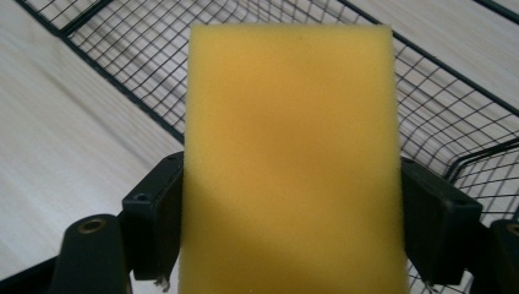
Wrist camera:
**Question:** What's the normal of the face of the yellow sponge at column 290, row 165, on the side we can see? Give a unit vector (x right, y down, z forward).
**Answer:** [0.01, -0.09, -1.00]

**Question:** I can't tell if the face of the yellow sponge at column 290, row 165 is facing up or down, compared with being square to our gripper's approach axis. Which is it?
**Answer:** up

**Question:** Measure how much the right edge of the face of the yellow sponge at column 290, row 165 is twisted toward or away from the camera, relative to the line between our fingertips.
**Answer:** 0°

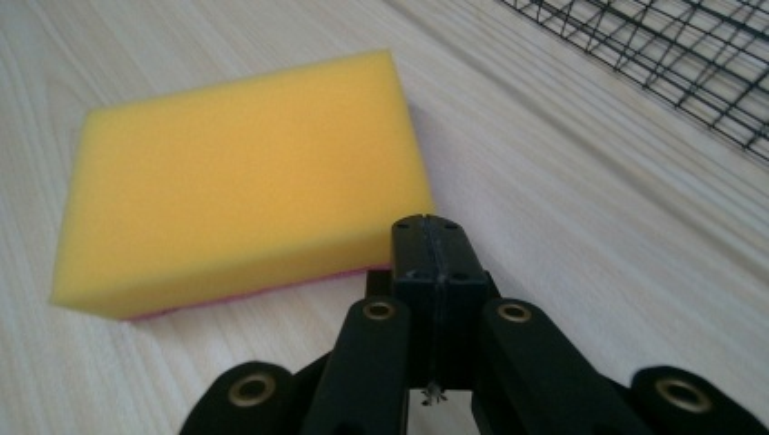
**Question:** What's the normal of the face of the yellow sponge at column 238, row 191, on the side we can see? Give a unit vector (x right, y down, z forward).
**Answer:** [-0.10, -0.41, -0.91]

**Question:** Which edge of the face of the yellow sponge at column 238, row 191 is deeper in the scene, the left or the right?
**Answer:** left

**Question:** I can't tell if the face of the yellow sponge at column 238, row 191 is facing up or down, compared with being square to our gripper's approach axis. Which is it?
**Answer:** up

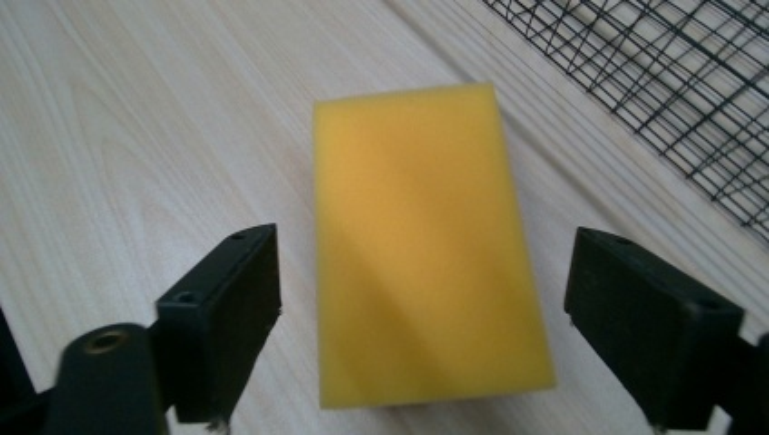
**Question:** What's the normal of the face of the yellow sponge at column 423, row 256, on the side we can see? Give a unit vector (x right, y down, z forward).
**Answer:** [-0.08, -0.30, -0.95]

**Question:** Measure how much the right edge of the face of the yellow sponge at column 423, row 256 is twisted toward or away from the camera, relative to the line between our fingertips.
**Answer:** 5° toward

